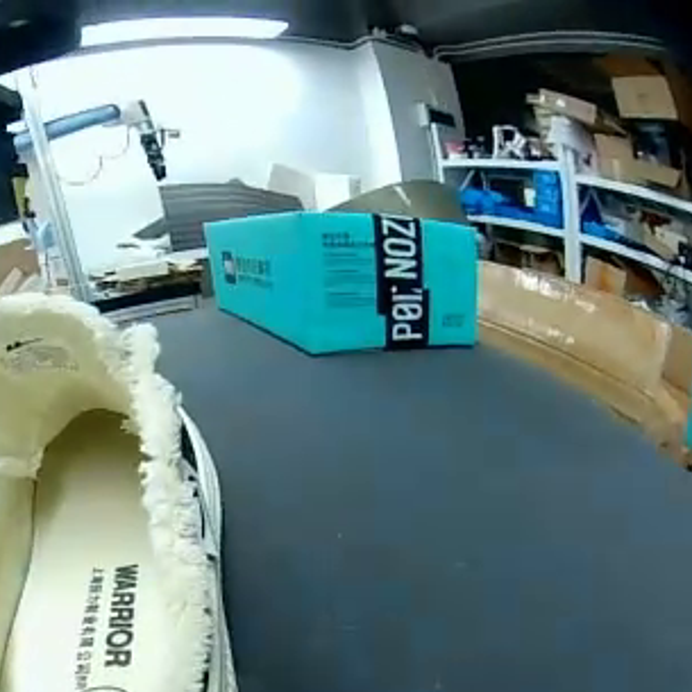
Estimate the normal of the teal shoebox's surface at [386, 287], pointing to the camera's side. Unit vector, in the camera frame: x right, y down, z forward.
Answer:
x=0.49, y=0.25, z=-0.83
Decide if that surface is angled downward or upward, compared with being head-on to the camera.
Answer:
downward
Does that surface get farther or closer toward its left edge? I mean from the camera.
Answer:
closer
